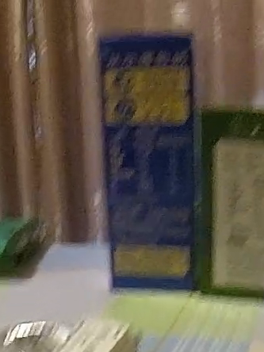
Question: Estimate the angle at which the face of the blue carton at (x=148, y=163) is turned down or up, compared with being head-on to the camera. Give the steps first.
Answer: Normal (right, down, forward): x=-0.18, y=0.14, z=-0.97
Result: 7 deg down

